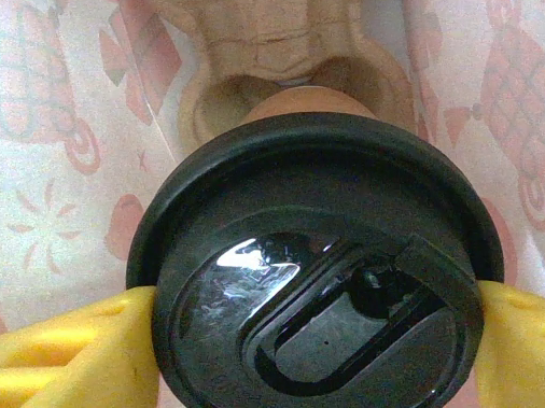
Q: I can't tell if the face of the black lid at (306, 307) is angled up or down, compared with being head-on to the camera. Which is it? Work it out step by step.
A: Normal (right, down, forward): [-0.09, 0.44, -0.89]
Result: Down
